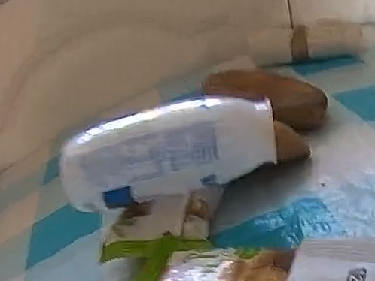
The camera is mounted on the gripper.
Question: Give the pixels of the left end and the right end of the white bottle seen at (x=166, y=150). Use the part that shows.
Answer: (x=61, y=181) and (x=274, y=129)

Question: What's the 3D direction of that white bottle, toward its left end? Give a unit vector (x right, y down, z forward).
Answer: [-0.97, 0.18, 0.18]

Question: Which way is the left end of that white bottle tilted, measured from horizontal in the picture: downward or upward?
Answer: down

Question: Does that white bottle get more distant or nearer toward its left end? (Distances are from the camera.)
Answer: more distant

